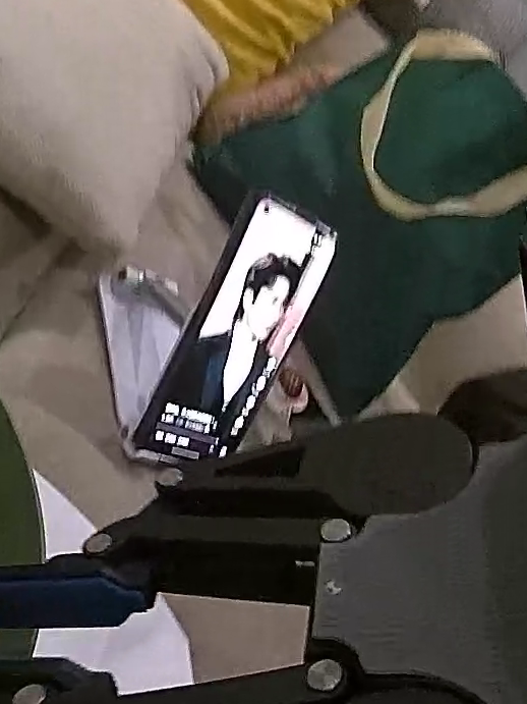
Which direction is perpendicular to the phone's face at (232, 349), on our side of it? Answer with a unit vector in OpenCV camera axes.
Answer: (0.54, 0.45, -0.71)
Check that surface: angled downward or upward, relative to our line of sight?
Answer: Down
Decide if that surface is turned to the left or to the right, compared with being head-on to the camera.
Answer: Right
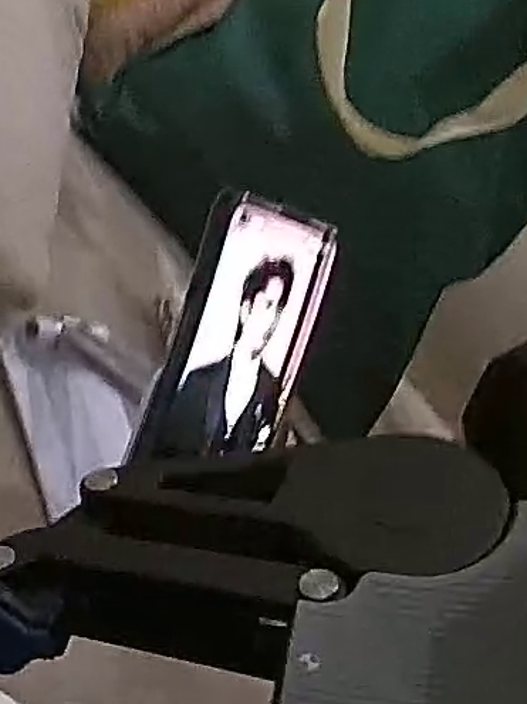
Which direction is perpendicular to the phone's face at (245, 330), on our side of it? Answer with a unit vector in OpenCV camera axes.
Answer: (0.68, 0.34, -0.65)
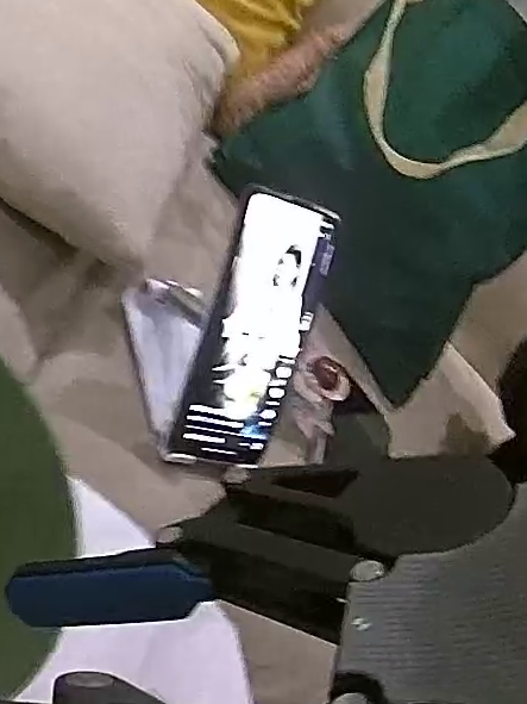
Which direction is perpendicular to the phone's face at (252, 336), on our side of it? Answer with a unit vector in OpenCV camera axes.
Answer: (0.52, 0.37, -0.77)
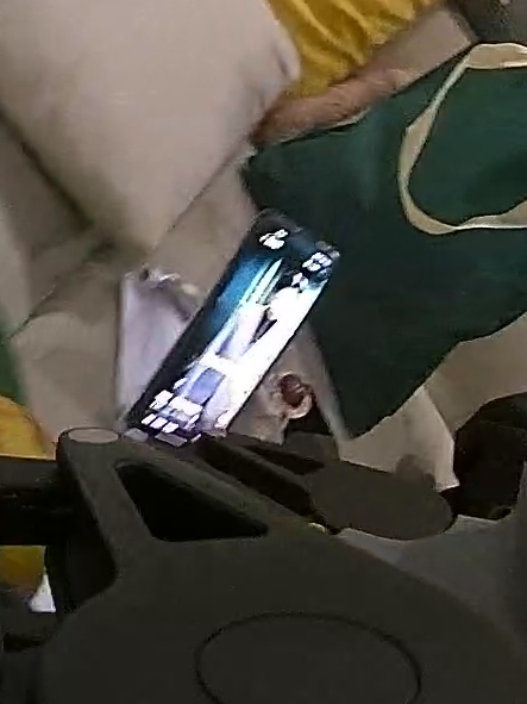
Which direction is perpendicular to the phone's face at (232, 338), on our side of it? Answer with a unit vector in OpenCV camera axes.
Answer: (0.43, 0.49, -0.76)
